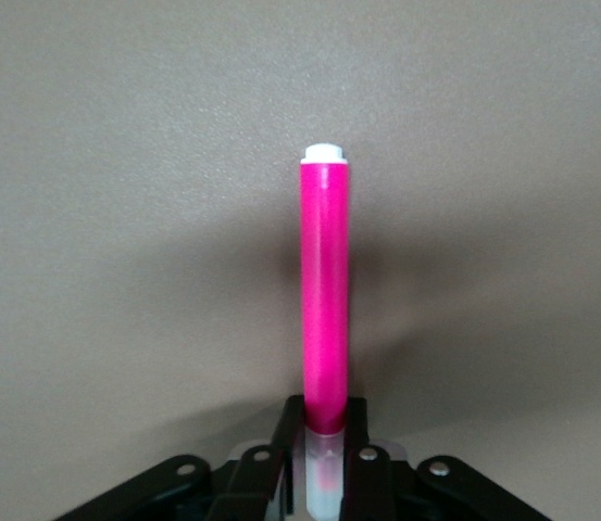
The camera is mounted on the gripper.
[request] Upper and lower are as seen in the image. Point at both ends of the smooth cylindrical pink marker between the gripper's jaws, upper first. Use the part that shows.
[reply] (321, 143) and (327, 433)
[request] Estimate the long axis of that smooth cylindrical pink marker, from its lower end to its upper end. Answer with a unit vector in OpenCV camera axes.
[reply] (-0.03, -0.97, -0.23)
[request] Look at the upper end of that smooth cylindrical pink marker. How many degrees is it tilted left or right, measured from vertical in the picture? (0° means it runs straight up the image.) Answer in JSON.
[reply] {"direction": "left", "degrees": 1}
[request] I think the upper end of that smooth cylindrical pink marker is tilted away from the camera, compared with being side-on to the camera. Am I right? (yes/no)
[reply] No
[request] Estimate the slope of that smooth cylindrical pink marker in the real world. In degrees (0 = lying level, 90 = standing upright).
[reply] 4 degrees
